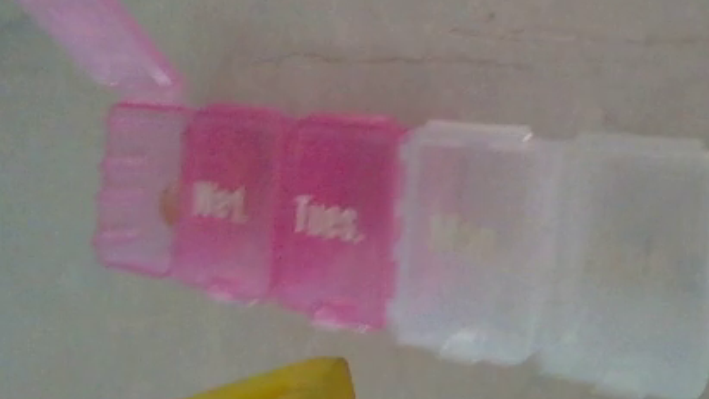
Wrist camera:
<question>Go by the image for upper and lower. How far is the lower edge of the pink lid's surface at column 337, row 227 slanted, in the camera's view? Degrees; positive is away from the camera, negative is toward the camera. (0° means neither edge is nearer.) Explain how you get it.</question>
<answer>Normal (right, down, forward): (-0.62, 0.00, -0.79)
Result: 3</answer>
